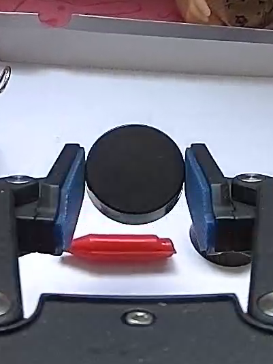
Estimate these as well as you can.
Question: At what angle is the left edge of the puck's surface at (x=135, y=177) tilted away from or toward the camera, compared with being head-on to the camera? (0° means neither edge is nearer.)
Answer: away by 4 degrees

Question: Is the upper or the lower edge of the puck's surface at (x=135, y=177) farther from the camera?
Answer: upper

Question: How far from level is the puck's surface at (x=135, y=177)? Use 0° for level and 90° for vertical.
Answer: 33 degrees

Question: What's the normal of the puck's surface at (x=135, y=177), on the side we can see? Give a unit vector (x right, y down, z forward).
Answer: (-0.07, -0.24, -0.97)

